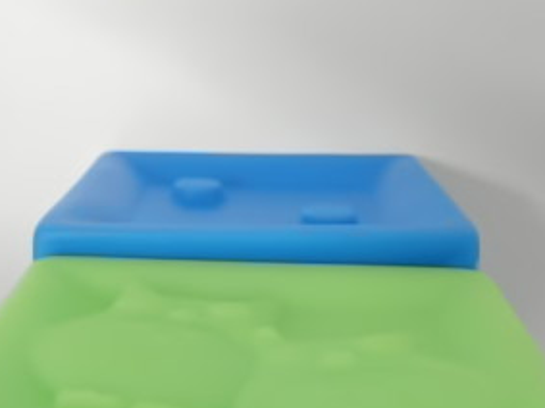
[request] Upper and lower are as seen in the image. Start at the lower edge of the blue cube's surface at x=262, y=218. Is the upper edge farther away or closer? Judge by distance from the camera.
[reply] farther away
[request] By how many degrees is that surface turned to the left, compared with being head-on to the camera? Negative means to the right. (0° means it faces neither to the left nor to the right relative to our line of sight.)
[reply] 0
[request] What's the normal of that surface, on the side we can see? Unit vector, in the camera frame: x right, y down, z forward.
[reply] (0.00, -0.98, -0.21)
